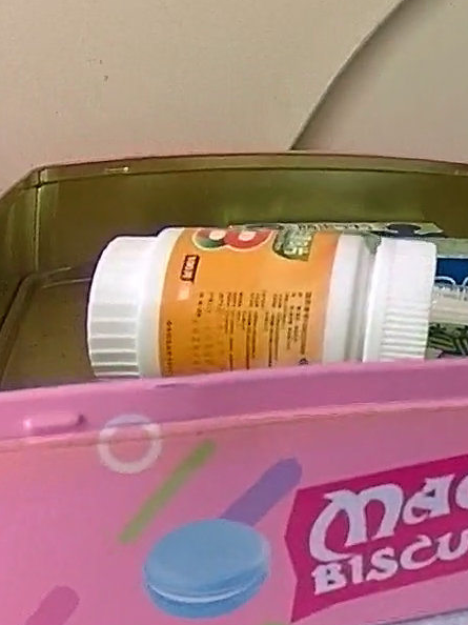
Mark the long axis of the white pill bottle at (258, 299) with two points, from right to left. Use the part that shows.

(433, 297) and (87, 311)

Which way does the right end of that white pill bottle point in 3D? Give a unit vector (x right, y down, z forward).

(0.99, 0.00, -0.16)

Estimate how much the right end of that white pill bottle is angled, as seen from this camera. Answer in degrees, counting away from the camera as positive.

-8

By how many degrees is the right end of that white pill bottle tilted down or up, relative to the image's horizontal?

2° up

